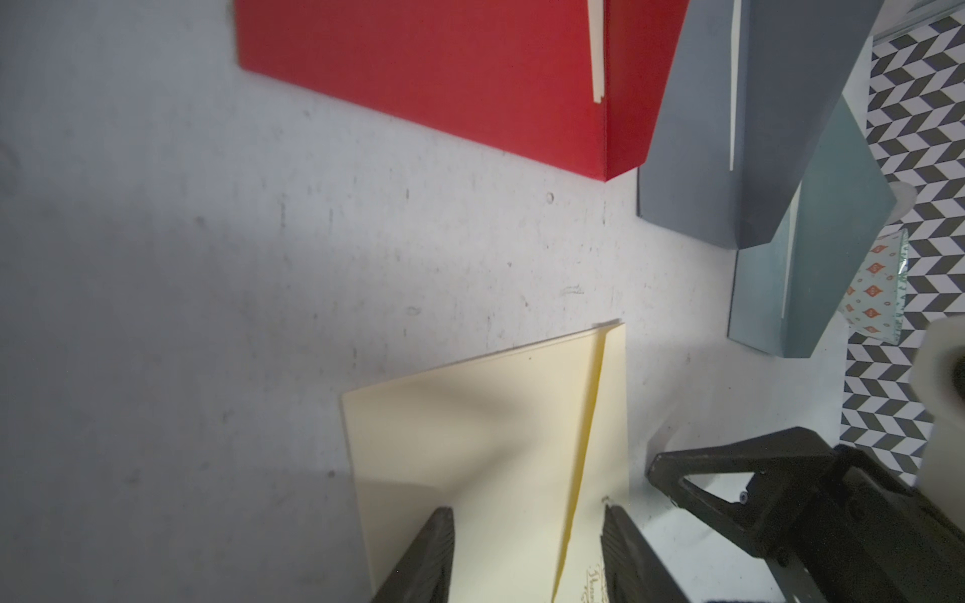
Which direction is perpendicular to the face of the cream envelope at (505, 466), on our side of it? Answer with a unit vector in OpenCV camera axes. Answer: (0.54, 0.00, -0.84)
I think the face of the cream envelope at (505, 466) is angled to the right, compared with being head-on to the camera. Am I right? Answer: Yep.
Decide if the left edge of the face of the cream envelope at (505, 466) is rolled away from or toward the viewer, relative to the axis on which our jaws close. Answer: Toward.
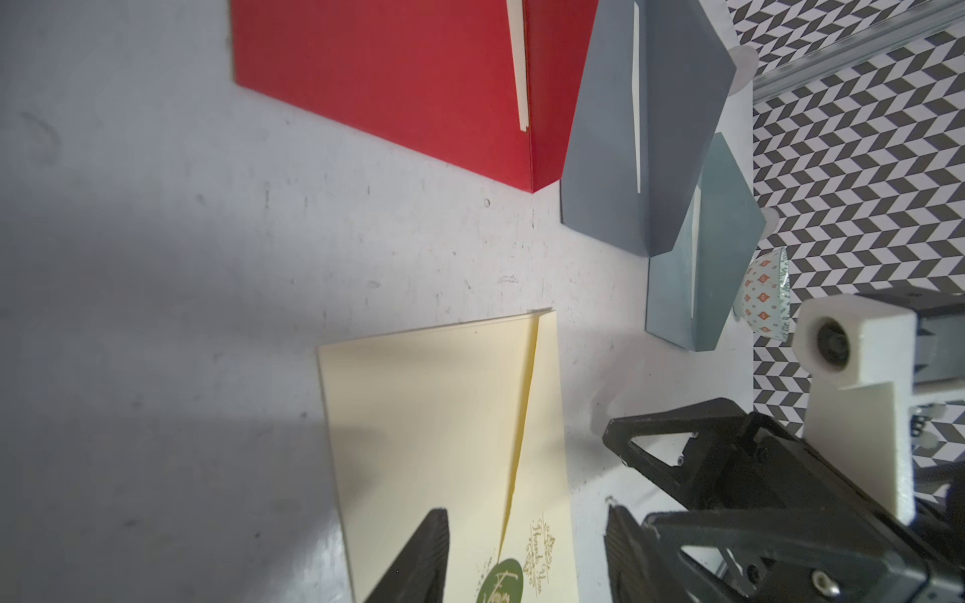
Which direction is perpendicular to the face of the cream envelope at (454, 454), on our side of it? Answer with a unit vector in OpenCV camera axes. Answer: (0.66, -0.06, -0.75)
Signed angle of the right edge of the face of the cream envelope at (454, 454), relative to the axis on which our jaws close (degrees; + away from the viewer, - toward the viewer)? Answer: 46
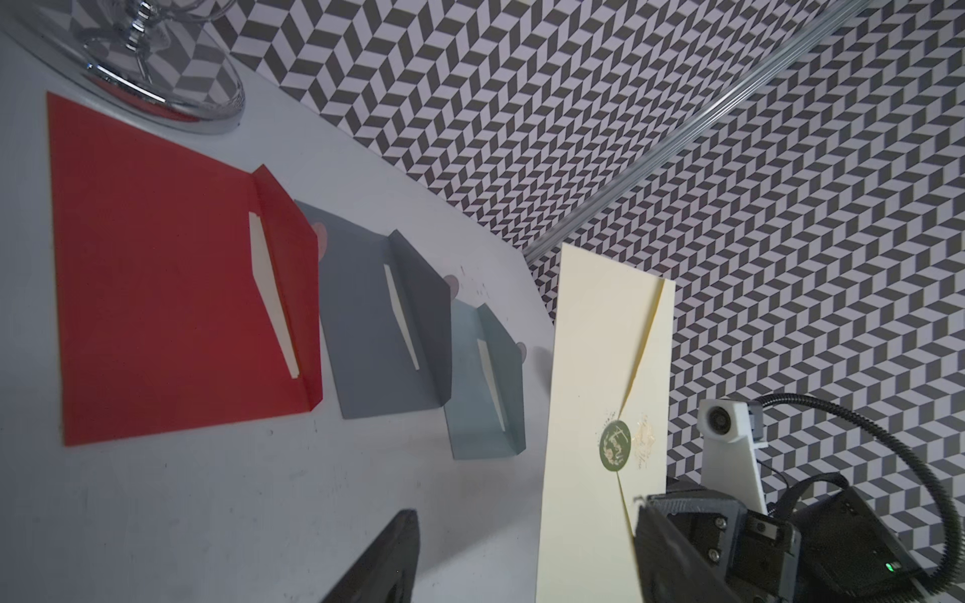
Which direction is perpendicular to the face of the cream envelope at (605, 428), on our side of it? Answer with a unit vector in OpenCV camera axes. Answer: (0.37, -0.10, -0.92)
